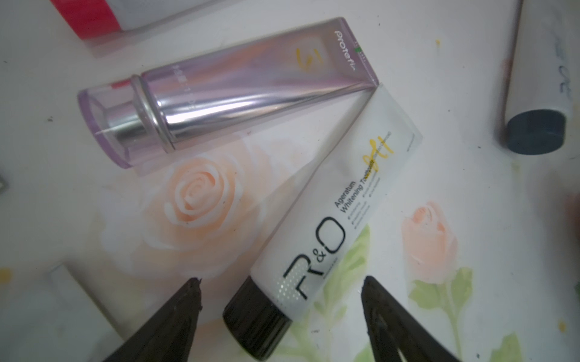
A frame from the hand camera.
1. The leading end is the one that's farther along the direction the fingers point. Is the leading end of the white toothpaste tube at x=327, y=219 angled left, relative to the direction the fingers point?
No.
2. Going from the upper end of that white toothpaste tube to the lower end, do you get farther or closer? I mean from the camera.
Closer.
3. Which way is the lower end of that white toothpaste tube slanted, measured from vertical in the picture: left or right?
Left.
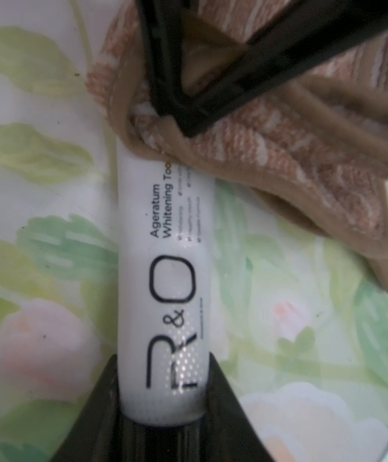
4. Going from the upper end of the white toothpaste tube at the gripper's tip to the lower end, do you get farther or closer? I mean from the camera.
Closer.
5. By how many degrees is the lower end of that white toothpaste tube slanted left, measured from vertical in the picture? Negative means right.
1
